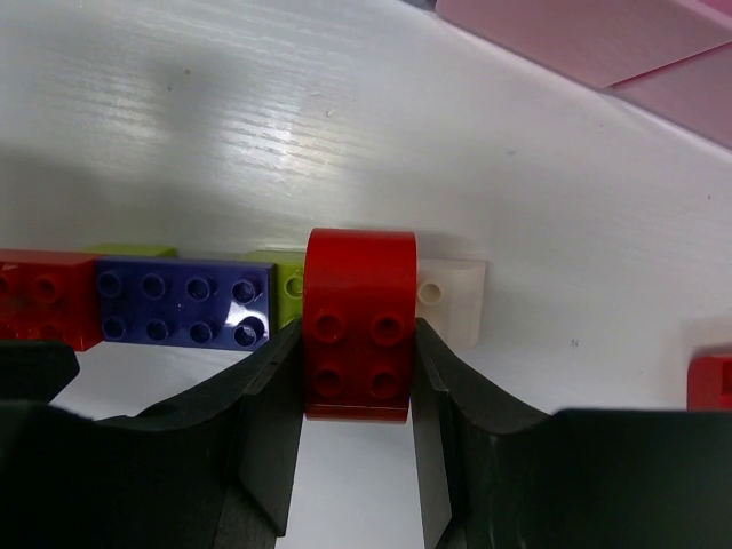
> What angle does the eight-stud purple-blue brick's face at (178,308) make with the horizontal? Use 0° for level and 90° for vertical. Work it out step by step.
Normal (right, down, forward): x=-0.06, y=0.20, z=-0.98
Up: x=-0.02, y=0.21, z=-0.98
Result: 2 degrees.
